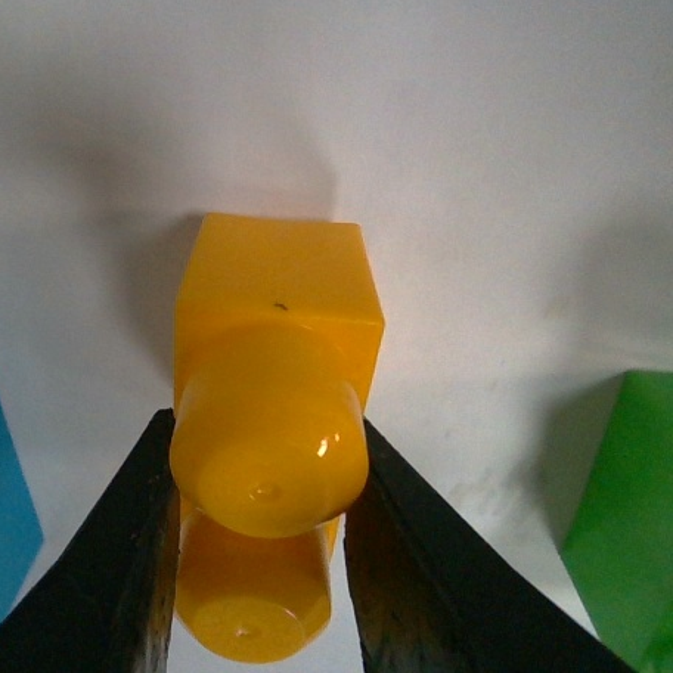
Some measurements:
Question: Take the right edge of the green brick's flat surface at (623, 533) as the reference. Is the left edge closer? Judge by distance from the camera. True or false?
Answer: false

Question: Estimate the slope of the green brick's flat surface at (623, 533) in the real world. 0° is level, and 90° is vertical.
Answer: 90 degrees

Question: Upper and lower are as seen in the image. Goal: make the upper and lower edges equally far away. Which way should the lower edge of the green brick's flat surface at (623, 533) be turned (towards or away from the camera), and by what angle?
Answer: turn it away from the camera by 3 degrees

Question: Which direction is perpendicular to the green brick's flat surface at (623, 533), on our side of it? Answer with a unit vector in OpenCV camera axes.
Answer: x=-0.99, y=-0.08, z=-0.09

